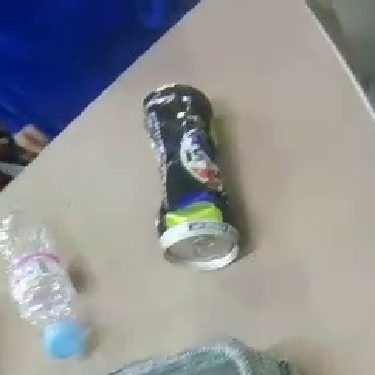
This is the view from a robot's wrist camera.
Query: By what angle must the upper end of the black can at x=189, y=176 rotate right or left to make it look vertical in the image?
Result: Turn it 8 deg right
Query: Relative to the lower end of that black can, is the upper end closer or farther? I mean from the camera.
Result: Farther
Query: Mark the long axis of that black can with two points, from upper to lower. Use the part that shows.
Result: x=174, y=84 and x=199, y=269
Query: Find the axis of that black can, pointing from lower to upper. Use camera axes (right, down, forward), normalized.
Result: [-0.09, -0.86, 0.50]
